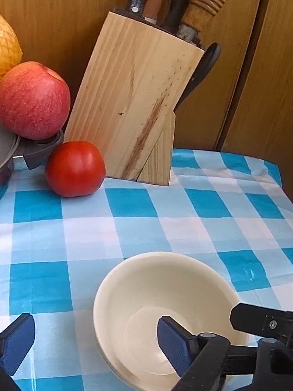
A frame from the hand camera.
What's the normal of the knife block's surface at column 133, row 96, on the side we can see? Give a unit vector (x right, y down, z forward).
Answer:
(0.06, 0.61, -0.79)
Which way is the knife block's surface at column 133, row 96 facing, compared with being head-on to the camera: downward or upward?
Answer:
downward
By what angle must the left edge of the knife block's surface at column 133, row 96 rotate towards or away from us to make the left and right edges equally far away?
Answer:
turn it 3° away from us
